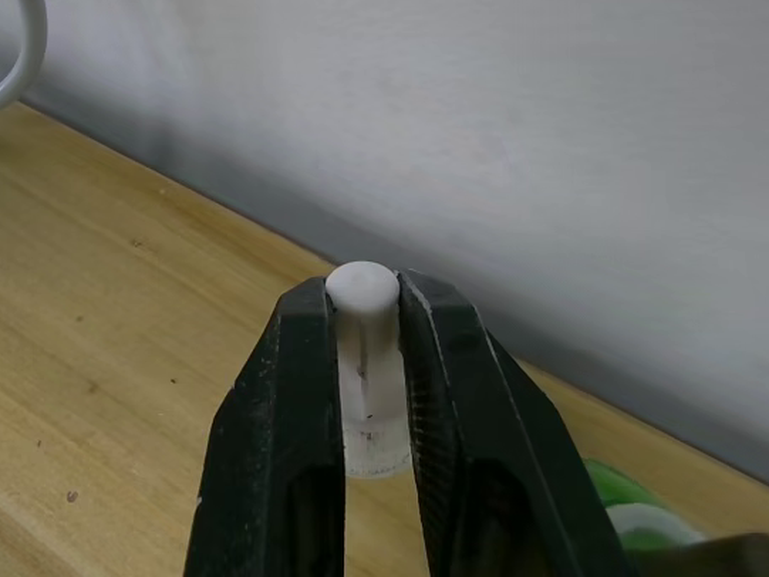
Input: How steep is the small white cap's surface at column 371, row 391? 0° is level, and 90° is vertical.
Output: 62 degrees
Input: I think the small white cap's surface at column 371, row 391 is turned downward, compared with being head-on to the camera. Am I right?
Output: yep
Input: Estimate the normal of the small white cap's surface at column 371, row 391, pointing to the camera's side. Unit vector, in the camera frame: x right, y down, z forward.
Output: (0.17, 0.53, -0.83)
